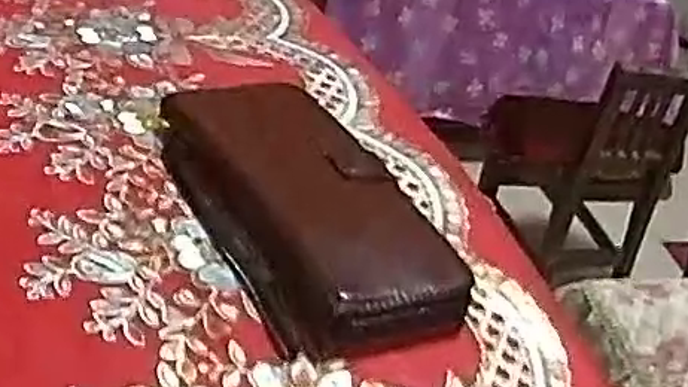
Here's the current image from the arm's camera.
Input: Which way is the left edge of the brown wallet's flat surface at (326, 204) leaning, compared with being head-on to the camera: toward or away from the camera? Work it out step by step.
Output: Normal (right, down, forward): [0.23, -0.83, -0.51]
Result: toward the camera
